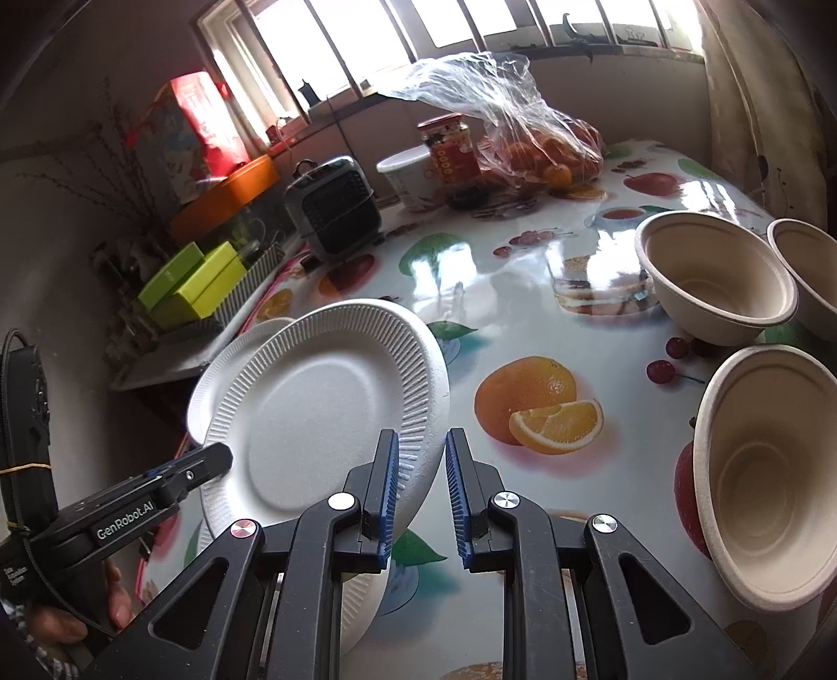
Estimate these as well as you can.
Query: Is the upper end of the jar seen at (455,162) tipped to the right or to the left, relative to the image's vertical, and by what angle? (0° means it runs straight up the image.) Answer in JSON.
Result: {"direction": "left", "degrees": 18}
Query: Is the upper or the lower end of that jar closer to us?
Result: Upper
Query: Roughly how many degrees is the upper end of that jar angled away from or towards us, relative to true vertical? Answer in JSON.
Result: {"direction": "none", "degrees": 0}
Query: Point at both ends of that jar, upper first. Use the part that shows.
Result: (440,116) and (469,209)
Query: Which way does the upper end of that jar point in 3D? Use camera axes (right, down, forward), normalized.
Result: (-0.32, -0.69, -0.65)
